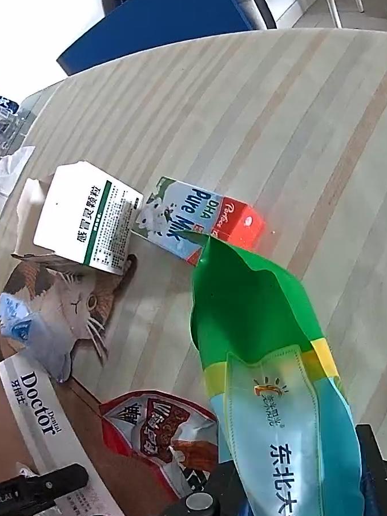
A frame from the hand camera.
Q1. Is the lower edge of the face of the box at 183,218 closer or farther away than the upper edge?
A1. closer

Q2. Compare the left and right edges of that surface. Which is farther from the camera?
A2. left

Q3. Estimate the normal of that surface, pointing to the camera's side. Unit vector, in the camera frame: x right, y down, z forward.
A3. x=-0.53, y=-0.30, z=-0.79

